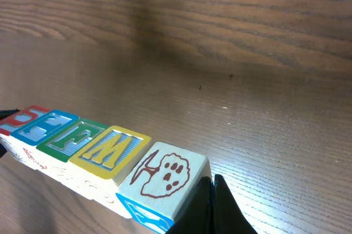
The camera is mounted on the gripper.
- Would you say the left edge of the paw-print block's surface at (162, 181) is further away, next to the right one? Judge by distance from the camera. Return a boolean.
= True
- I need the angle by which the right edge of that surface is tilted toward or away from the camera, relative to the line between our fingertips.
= 7° toward.
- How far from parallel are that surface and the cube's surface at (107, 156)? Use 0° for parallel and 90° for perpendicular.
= 5°.
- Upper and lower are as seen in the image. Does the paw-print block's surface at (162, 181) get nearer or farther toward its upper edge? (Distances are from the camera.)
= Farther.
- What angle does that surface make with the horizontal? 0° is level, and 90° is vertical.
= 47°.
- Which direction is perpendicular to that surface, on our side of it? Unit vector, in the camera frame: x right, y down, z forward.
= x=-0.22, y=-0.74, z=-0.64
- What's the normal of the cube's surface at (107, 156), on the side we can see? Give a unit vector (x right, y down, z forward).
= x=-0.21, y=-0.79, z=-0.57
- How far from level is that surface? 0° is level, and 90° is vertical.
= 52°.
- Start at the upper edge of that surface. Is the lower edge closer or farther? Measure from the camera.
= Closer.
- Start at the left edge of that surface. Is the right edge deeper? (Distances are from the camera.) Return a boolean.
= False
